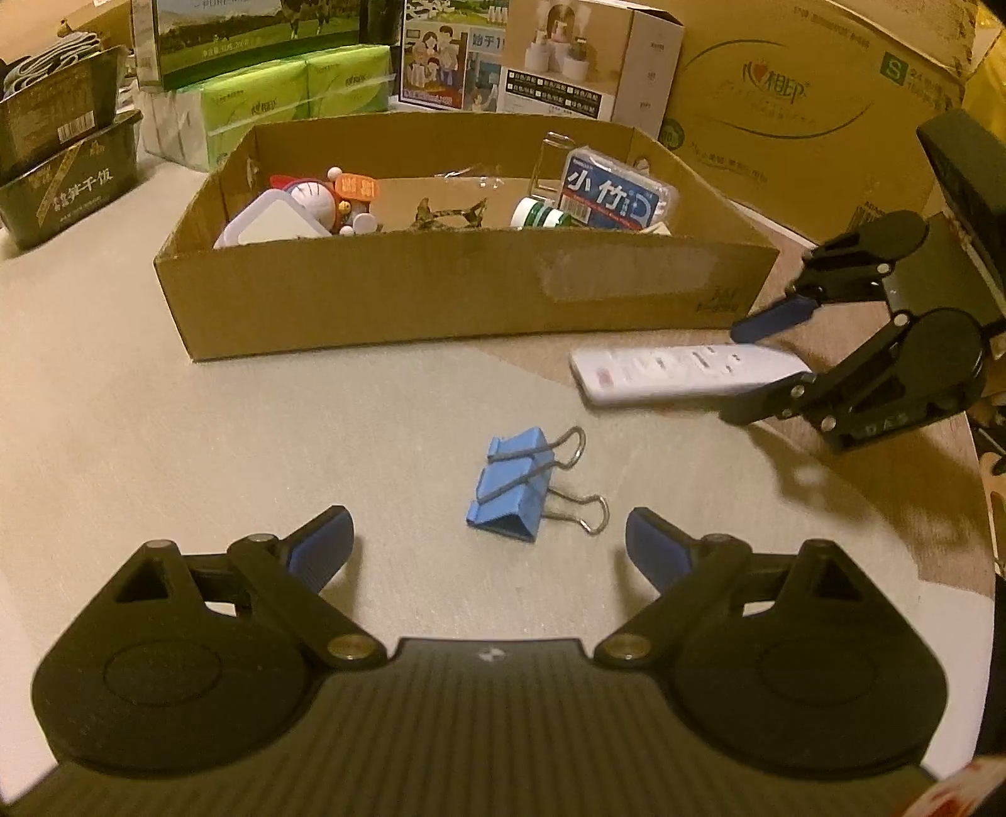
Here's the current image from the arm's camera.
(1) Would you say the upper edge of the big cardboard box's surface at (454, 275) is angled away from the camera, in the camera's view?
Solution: nope
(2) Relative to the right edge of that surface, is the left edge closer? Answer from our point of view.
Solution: yep
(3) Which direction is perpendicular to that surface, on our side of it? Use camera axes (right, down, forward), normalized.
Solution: [0.21, 0.78, -0.59]
